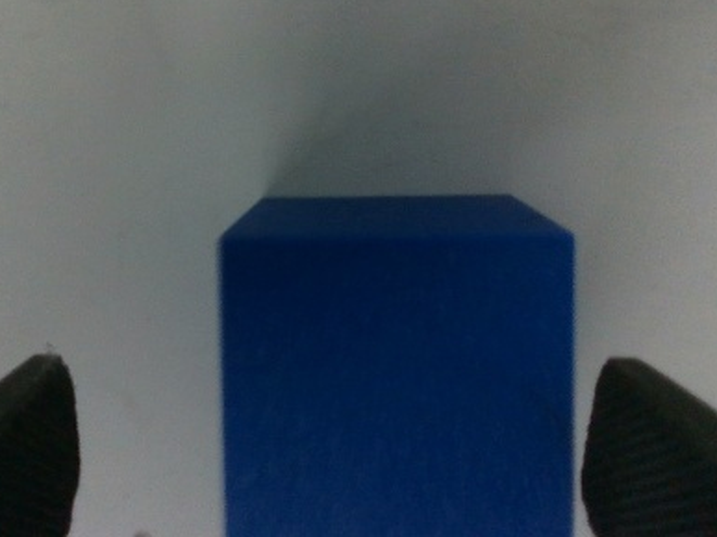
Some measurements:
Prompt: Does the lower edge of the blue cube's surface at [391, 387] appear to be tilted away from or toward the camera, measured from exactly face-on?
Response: away from the camera

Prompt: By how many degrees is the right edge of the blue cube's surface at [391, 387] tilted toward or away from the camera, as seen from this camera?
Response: 3° away from the camera

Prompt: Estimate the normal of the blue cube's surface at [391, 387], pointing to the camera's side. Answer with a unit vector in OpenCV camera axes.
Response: (0.02, 0.14, -0.99)

